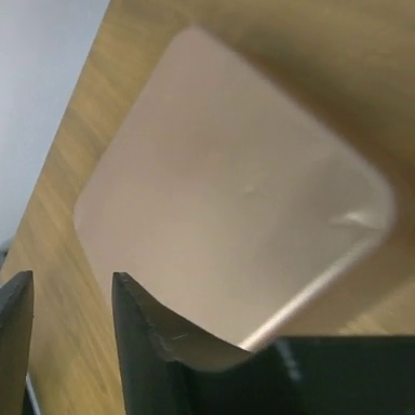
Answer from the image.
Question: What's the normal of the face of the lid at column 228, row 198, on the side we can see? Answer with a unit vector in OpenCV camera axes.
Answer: [-0.68, -0.08, -0.73]

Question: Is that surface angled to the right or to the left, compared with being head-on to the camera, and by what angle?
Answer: 40 degrees left

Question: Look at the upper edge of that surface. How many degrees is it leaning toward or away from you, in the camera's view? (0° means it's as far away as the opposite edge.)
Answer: 7 degrees away

